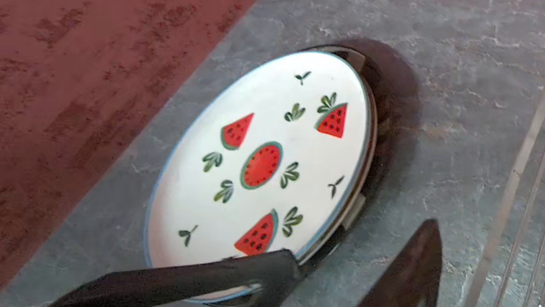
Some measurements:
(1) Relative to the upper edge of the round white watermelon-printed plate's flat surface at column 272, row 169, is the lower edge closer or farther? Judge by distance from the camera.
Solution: closer
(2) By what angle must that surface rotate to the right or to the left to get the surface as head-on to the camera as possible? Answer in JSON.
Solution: {"turn": "right", "degrees": 44}
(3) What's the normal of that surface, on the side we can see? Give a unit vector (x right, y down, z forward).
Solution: (-0.65, -0.36, -0.67)
